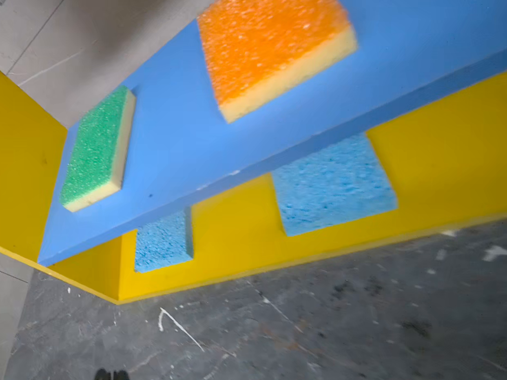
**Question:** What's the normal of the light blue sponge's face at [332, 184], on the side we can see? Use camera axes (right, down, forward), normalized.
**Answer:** x=-0.36, y=-0.51, z=-0.78

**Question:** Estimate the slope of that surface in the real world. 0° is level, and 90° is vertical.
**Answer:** 0 degrees.

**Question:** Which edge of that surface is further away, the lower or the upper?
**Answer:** The upper edge.

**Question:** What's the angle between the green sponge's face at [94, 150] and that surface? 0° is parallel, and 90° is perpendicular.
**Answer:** 2 degrees.

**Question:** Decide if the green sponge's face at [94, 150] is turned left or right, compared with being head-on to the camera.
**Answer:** Left.

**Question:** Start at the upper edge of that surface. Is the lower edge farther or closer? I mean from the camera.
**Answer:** Closer.

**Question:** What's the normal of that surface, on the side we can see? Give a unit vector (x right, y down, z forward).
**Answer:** x=-0.36, y=-0.48, z=-0.80

